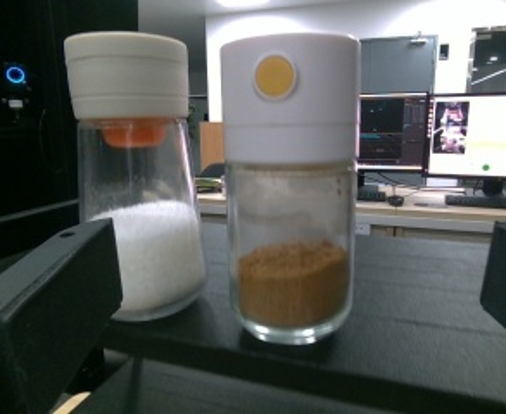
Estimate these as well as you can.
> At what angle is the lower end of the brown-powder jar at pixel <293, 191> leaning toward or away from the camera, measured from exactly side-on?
15° away
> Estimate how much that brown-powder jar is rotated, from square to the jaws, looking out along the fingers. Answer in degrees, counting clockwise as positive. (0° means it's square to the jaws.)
-3
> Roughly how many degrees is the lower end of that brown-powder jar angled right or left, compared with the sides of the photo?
1° right
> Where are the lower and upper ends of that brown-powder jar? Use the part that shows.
<296, 344> and <290, 33>
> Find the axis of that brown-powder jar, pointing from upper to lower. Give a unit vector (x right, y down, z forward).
x=0.05, y=0.97, z=0.25
